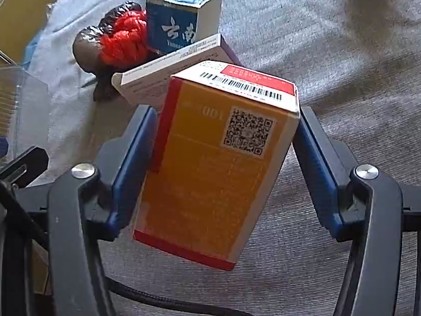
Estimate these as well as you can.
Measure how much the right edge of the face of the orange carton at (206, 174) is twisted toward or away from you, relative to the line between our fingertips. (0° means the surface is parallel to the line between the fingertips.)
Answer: 9° toward
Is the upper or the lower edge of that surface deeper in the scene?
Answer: Lower
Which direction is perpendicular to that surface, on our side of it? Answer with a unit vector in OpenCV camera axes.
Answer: x=-0.19, y=0.36, z=-0.92
